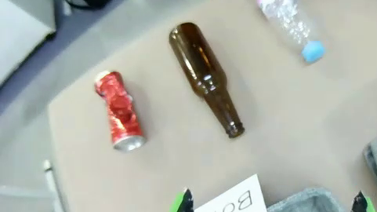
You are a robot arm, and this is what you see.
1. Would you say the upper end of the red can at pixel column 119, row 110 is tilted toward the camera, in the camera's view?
No
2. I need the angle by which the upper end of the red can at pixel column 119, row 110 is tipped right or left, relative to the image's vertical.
18° left
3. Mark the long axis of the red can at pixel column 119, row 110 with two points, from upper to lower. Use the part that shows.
column 107, row 70 and column 133, row 149
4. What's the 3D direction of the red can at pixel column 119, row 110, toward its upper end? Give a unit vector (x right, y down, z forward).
x=-0.38, y=-0.85, z=0.37
